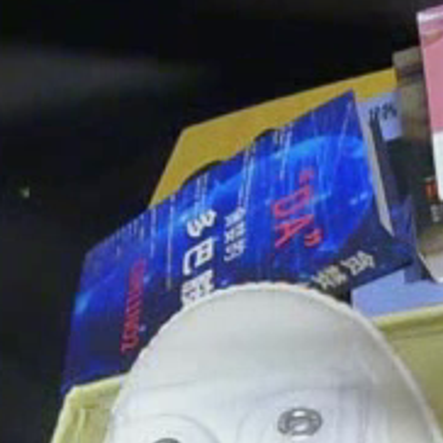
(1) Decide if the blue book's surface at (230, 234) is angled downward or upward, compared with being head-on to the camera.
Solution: up
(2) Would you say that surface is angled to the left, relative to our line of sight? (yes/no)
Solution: yes
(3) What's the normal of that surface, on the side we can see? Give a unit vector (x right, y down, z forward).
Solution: x=-0.65, y=-0.60, z=-0.47
